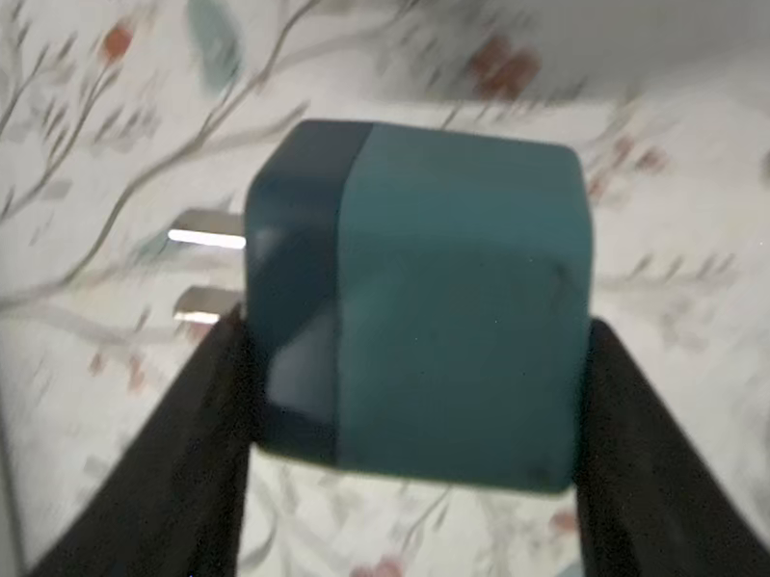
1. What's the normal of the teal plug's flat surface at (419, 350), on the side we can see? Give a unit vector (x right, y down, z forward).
(-0.13, 0.50, -0.86)
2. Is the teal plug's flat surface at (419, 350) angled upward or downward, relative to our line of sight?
down
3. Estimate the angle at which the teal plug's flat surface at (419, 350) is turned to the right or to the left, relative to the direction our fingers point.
left by 6 degrees
